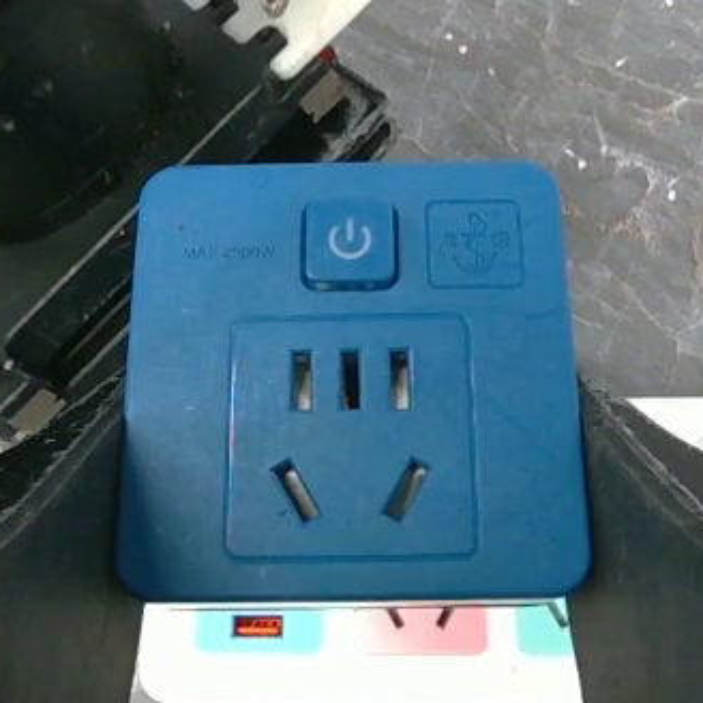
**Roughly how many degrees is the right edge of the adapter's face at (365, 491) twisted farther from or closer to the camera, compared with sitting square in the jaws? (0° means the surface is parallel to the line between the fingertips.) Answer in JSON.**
{"direction": "closer", "degrees": 1}

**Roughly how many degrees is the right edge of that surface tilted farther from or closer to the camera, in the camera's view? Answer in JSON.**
{"direction": "closer", "degrees": 1}

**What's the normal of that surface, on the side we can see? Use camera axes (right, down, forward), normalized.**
(-0.04, -0.14, -0.99)

